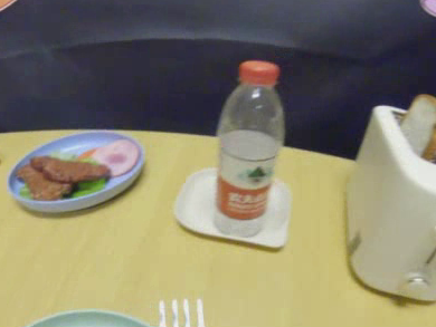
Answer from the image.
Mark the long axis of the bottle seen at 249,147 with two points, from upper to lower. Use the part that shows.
259,60 and 236,235

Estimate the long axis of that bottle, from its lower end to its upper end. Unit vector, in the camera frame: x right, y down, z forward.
(0.06, -0.89, -0.45)

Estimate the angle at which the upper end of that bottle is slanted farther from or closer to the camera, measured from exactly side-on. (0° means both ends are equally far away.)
Closer by 25°

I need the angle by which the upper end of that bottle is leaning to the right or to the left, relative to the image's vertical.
Right by 7°

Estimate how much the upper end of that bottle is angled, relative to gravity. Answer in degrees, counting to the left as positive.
0

